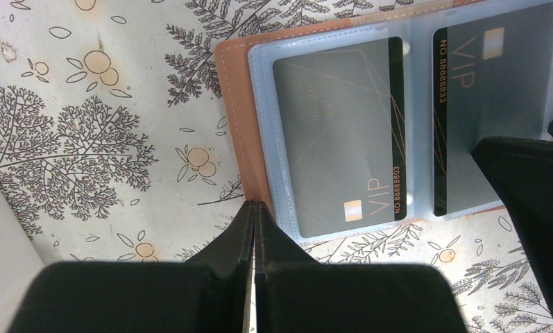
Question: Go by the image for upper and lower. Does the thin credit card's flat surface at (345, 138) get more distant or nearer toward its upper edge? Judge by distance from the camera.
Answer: Nearer.

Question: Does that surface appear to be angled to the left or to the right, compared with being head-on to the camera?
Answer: To the right.

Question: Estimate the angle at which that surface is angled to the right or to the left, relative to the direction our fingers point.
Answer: 2° to the right.

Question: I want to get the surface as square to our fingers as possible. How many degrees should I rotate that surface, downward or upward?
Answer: Turn it 30° downward.

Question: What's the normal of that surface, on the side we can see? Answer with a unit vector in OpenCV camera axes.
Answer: (0.09, 0.33, -0.94)

